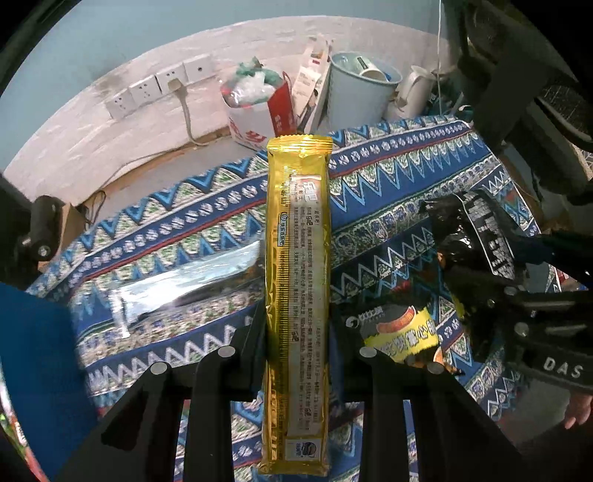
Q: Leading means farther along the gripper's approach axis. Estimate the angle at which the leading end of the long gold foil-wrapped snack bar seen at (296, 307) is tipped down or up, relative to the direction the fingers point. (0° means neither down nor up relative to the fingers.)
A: 61 deg up
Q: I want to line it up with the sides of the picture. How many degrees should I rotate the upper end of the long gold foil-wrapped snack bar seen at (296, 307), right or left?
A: 0 deg
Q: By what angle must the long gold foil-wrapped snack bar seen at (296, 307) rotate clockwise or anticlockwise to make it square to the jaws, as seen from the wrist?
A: 0 deg
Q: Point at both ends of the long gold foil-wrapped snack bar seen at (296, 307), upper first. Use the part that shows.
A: (296, 135) and (296, 476)
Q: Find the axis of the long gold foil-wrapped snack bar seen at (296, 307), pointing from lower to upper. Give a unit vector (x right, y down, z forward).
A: (0.00, -0.96, 0.27)
